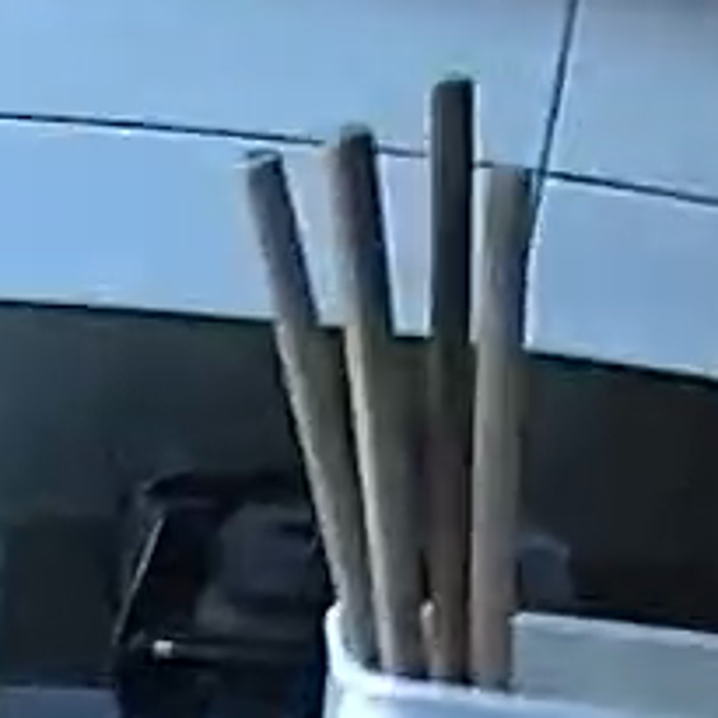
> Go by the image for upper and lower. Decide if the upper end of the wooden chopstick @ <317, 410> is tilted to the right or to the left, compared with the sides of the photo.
Left.
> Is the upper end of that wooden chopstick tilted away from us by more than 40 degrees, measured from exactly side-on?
No.
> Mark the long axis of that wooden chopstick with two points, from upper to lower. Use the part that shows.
<259, 148> and <375, 675>
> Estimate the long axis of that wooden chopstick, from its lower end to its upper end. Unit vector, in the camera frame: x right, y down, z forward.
[-0.18, -0.89, -0.41]
